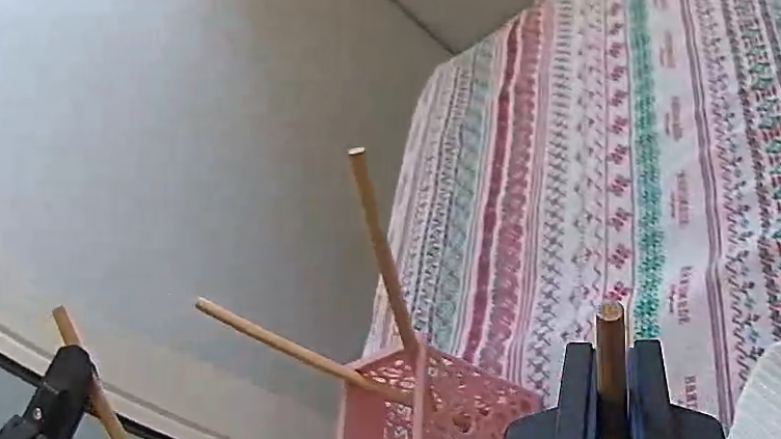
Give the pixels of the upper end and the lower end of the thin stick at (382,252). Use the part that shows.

(355,148) and (414,356)

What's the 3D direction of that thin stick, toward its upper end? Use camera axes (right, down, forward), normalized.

(-0.23, -0.89, -0.39)

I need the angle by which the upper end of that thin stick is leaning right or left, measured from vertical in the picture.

Left by 16°.

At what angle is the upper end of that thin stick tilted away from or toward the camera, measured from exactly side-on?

Toward by 26°.

